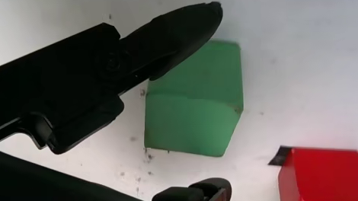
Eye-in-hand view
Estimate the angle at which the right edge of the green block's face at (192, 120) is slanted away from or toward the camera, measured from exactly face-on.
3 degrees toward

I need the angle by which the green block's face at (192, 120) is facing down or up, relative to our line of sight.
45 degrees down

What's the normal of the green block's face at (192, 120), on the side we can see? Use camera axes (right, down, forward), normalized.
x=-0.06, y=0.66, z=-0.75

